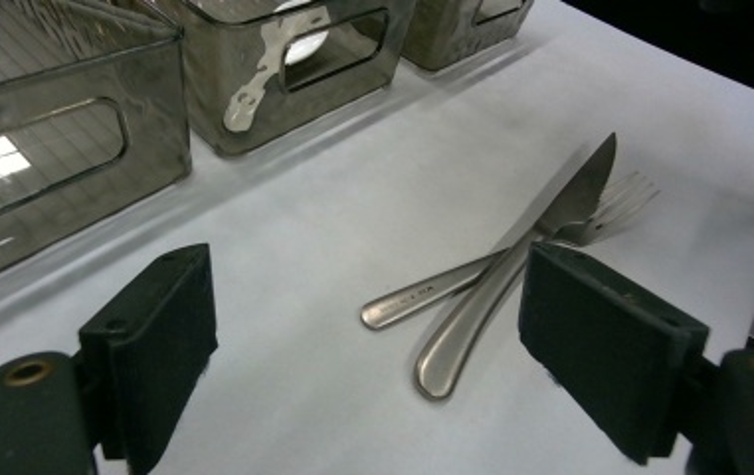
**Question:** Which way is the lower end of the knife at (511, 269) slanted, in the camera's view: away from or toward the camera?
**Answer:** toward

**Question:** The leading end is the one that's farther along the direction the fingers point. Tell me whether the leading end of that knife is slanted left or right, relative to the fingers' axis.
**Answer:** right

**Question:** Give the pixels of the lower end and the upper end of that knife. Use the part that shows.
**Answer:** (412, 384) and (622, 139)

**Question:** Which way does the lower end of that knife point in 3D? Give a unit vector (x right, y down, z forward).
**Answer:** (-0.65, 0.55, -0.52)

